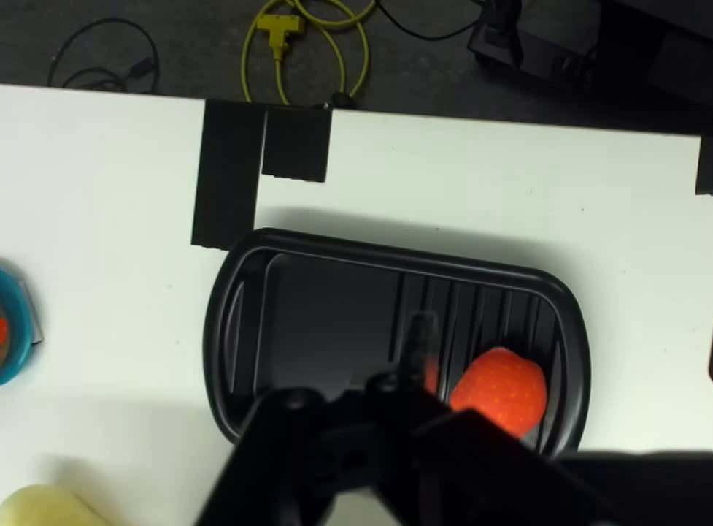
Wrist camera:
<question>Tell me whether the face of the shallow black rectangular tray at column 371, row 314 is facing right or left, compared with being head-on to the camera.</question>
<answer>left</answer>
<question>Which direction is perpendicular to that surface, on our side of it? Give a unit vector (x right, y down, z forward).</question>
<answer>(-0.42, 0.07, -0.91)</answer>
